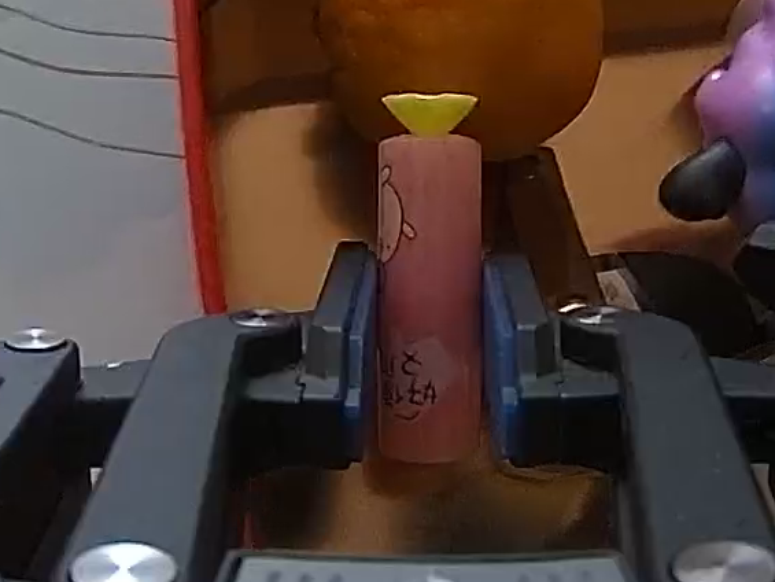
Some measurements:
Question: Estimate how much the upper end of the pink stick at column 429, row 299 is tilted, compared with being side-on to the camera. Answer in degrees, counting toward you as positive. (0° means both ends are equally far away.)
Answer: -5

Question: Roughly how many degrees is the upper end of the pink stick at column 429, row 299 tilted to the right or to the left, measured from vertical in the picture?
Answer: 0°.

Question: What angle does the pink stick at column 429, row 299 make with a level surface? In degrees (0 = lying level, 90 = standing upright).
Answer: 13°.

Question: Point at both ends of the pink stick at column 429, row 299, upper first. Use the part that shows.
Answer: column 428, row 134 and column 430, row 463

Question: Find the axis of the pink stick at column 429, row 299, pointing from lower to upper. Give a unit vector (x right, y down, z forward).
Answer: x=0.00, y=-1.00, z=0.09

